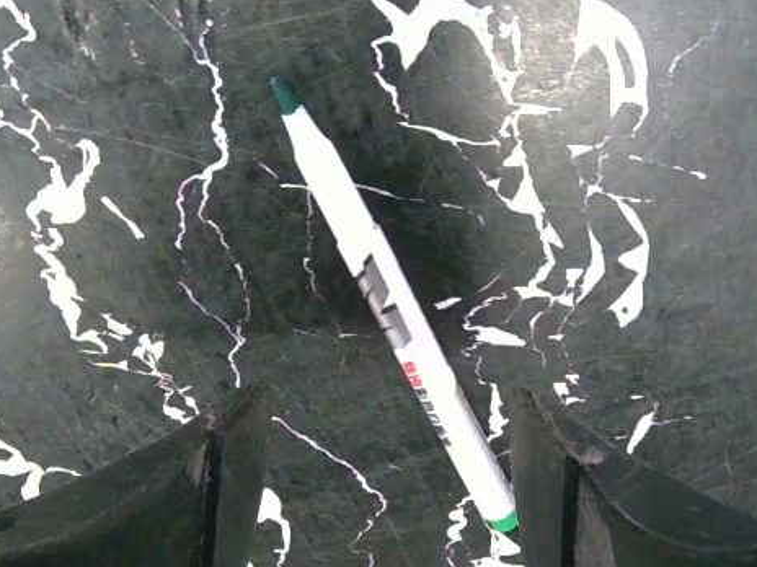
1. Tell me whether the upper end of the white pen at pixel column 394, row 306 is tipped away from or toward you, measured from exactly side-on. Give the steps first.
Ends: upper column 275, row 77; lower column 511, row 530
Axis, lower to upper (right, down, forward): [-0.42, -0.80, -0.43]
Result: toward me
